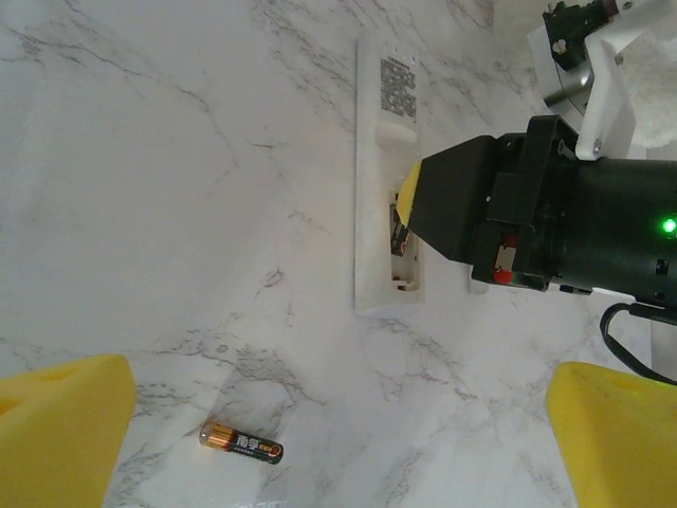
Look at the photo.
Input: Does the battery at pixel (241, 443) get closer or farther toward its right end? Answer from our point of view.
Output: Farther.
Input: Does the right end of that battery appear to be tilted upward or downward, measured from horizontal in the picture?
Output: Downward.
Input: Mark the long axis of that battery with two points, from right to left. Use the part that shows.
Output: (282, 455) and (200, 431)
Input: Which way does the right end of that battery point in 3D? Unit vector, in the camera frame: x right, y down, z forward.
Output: (0.74, 0.47, 0.48)
